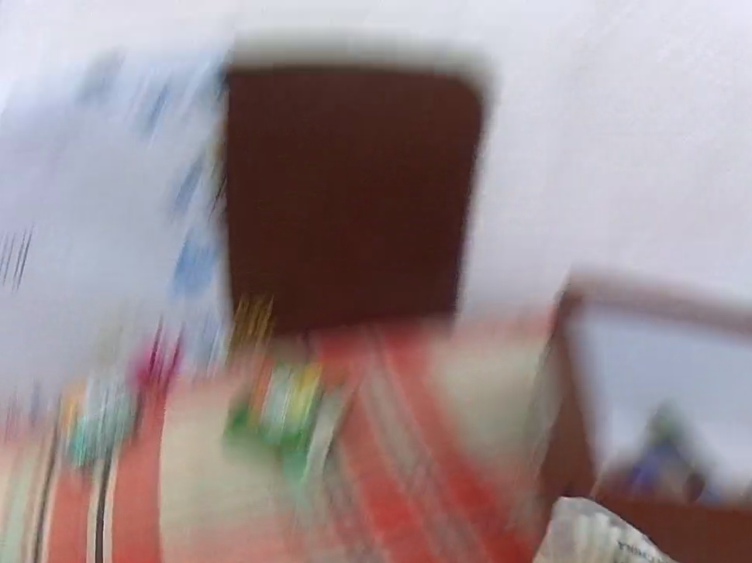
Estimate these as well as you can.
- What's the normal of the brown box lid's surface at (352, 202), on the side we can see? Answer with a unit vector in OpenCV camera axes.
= x=0.27, y=0.31, z=-0.91
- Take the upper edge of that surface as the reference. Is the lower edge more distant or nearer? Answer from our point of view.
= more distant
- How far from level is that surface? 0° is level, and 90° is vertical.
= 86°
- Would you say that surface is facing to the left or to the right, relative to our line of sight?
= to the right
